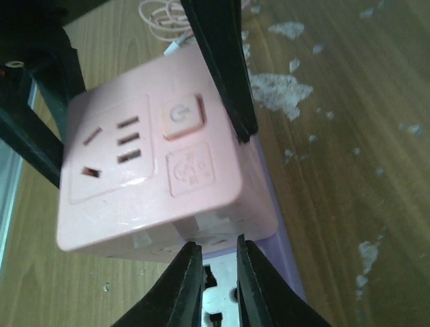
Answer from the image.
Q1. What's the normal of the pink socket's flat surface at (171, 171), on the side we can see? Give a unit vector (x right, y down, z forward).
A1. (-0.35, -0.37, -0.86)

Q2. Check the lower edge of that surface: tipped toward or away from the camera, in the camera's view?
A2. Toward.

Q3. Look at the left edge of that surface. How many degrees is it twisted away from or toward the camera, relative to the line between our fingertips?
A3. Away by 19°.

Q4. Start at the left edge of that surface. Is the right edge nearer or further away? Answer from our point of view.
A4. Nearer.

